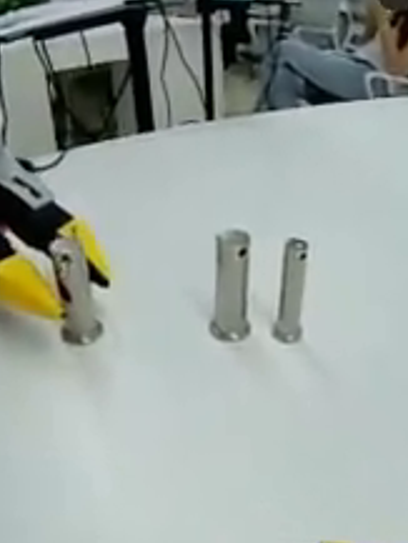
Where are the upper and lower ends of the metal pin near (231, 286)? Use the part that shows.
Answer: (233, 230) and (228, 341)
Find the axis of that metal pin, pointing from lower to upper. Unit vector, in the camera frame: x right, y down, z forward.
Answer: (0.01, -0.85, -0.52)
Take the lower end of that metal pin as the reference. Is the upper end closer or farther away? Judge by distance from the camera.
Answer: closer
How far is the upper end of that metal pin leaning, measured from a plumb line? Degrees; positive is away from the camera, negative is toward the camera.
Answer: 0
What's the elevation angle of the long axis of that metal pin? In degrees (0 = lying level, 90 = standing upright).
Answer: 89 degrees
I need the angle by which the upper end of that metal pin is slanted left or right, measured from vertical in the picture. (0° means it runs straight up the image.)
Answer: 3 degrees right
